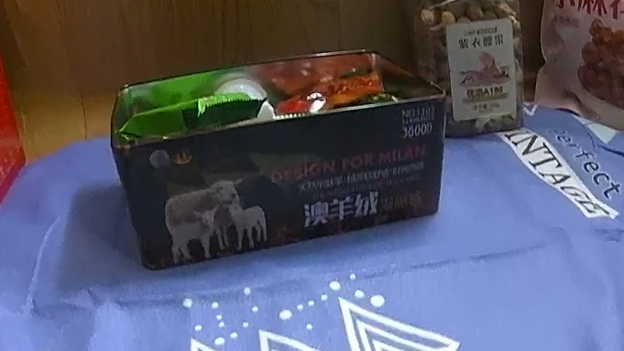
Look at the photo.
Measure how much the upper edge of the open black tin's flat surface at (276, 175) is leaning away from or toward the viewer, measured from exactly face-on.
26° toward
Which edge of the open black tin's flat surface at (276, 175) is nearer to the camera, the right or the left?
left
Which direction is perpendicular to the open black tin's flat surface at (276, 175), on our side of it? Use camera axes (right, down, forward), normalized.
(0.30, 0.43, -0.85)
